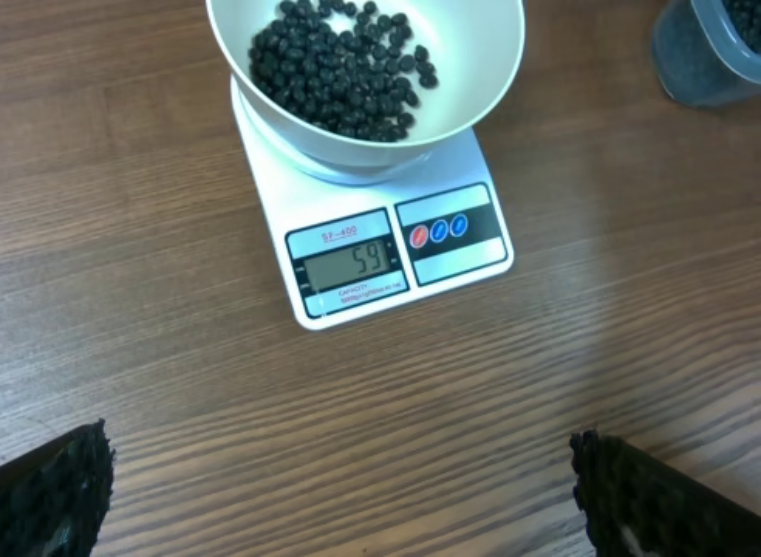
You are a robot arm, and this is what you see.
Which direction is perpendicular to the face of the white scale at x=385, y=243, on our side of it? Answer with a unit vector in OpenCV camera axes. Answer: x=0.25, y=-0.10, z=-0.96
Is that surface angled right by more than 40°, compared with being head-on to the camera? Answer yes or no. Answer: no
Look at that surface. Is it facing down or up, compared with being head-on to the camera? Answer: up
